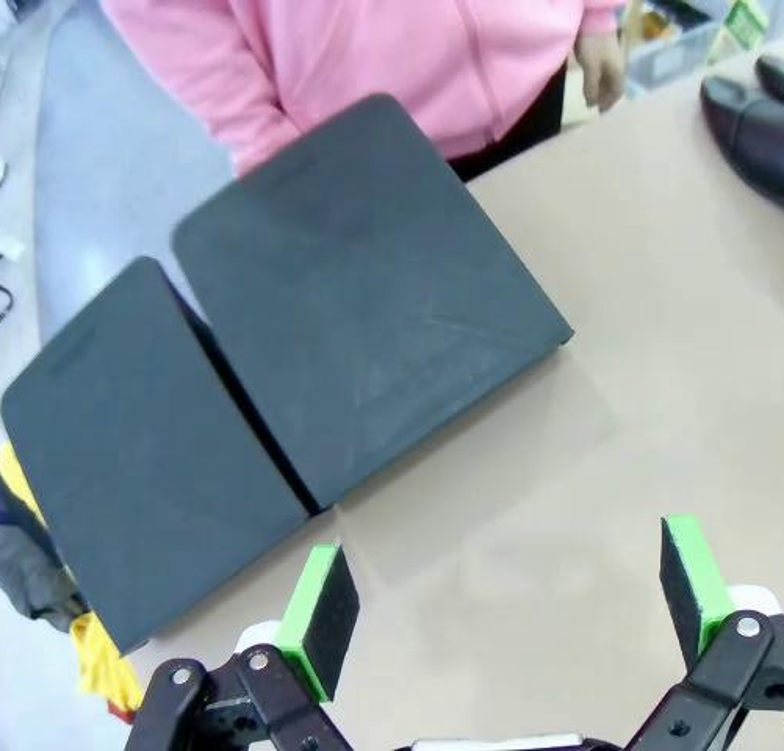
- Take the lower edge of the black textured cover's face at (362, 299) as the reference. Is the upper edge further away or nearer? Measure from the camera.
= further away
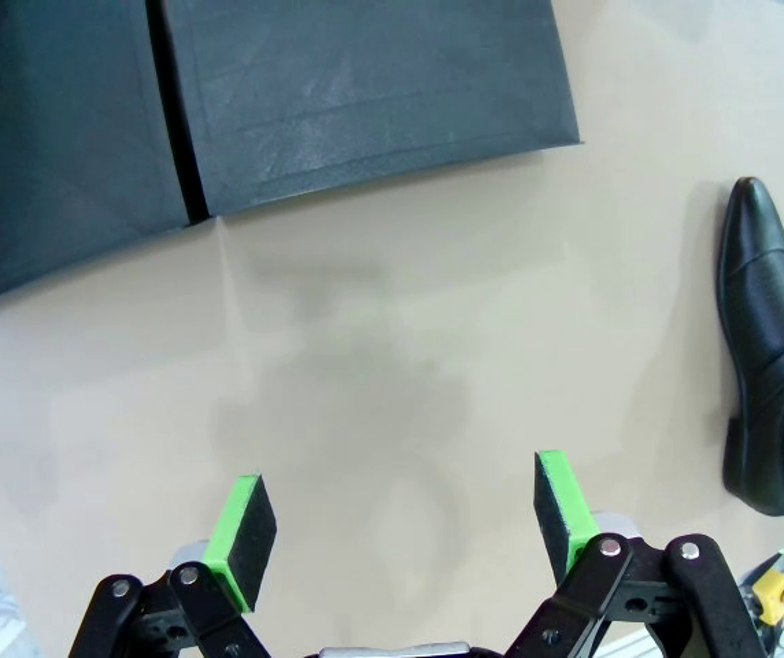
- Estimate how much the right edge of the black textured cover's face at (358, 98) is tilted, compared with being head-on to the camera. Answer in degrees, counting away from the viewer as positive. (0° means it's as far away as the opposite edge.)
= 6
